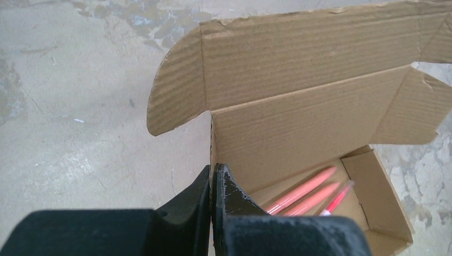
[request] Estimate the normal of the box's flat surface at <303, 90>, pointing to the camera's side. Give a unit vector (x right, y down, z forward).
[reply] (0.36, 0.61, -0.71)
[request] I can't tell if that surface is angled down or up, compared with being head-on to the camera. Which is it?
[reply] down
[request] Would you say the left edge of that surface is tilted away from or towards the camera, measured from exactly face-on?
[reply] towards
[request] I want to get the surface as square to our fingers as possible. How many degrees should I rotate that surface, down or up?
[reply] turn it 7° down
